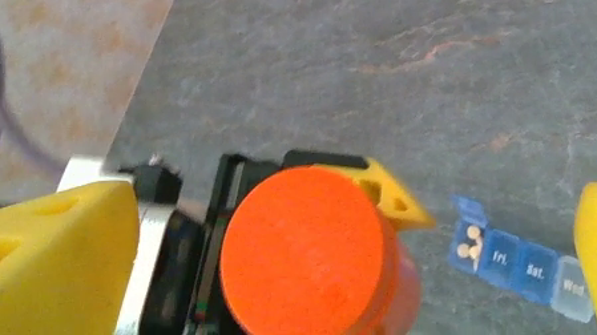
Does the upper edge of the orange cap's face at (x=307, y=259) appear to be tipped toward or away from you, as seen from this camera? away
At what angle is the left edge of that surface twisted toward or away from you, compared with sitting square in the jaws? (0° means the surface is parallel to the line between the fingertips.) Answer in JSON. {"direction": "away", "degrees": 8}
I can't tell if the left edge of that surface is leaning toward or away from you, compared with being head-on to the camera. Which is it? away
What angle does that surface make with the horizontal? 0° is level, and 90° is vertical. 25°
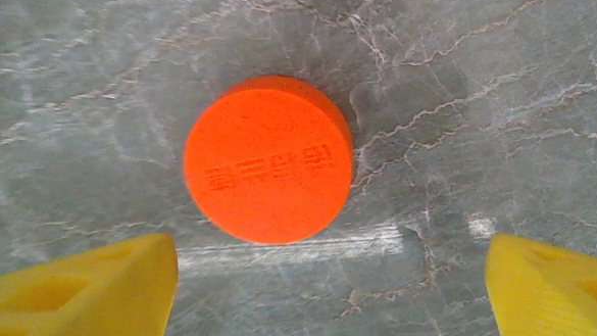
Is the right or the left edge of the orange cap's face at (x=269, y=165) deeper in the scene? the left edge
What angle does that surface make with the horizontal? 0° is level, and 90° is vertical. 1°
